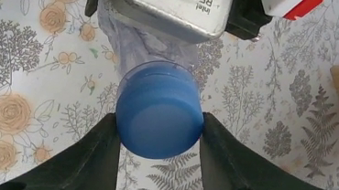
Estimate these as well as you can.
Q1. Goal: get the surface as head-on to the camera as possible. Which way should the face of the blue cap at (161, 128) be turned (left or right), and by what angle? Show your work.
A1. Normal (right, down, forward): x=0.12, y=0.51, z=-0.85
Result: Turn it left by 7°

